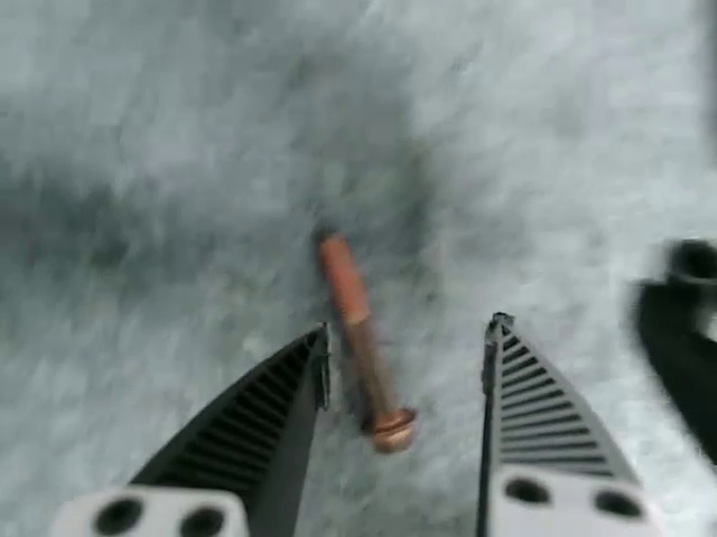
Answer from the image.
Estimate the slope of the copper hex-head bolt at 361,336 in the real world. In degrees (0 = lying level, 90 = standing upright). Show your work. Ends: lower 398,451; upper 327,229
Axis, upper to lower (right, down, forward): x=0.30, y=0.95, z=0.06
Up: x=0.35, y=-0.07, z=-0.93
Result: 1 degree.
